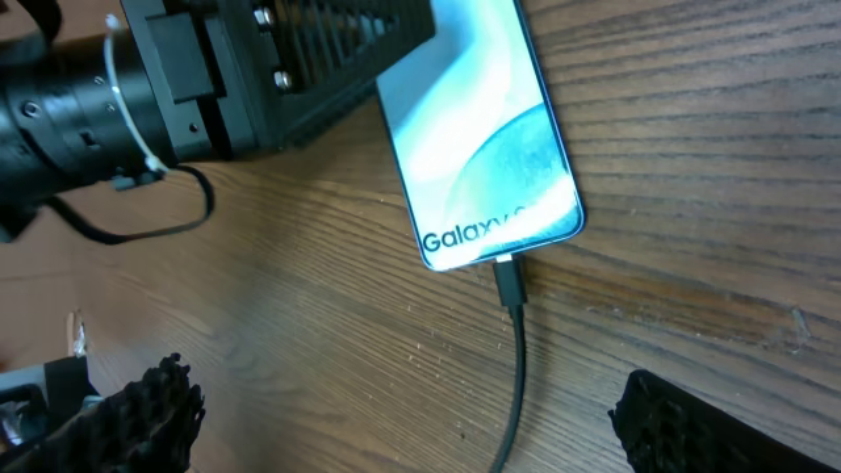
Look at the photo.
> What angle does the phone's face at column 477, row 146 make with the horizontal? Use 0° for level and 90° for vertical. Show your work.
Normal (right, down, forward): [-0.62, 0.14, -0.77]
Up: [-0.61, 0.13, -0.78]
Result: 1 deg
